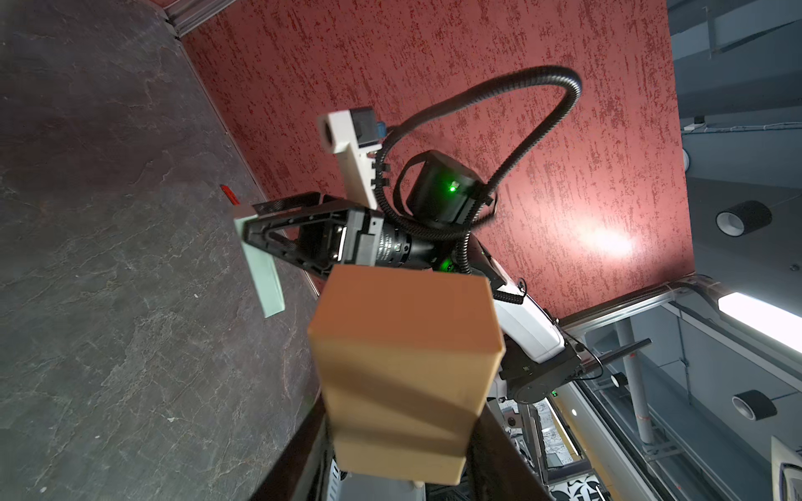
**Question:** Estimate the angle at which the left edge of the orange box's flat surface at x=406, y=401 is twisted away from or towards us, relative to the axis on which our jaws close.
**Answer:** 5° away

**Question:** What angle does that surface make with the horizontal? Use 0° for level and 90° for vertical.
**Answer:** 81°

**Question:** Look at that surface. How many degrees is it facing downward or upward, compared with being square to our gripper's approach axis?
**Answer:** 4° down

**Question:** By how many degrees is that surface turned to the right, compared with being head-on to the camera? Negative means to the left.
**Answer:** -7

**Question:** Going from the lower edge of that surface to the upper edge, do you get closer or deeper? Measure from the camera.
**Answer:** closer

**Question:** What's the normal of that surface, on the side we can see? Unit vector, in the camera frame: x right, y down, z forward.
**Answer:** [-0.08, 0.51, -0.86]

